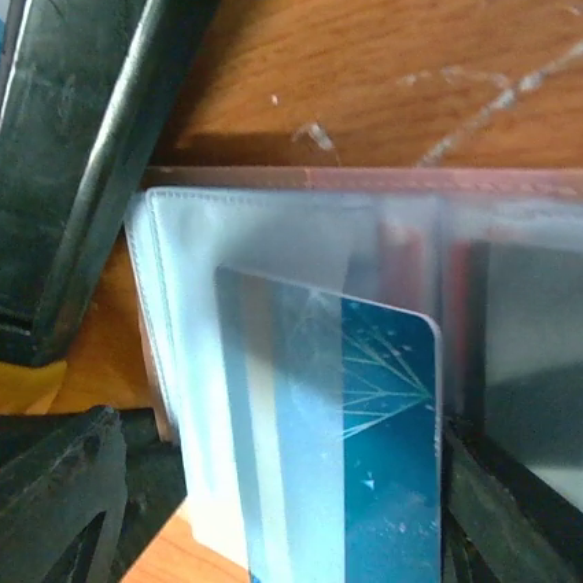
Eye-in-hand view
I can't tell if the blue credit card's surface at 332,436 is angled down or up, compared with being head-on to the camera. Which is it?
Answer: down
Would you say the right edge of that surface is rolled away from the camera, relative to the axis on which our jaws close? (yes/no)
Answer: no
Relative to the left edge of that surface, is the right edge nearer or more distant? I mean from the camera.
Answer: nearer
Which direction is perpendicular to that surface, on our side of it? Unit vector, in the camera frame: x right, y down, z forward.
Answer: [-0.69, 0.24, -0.68]
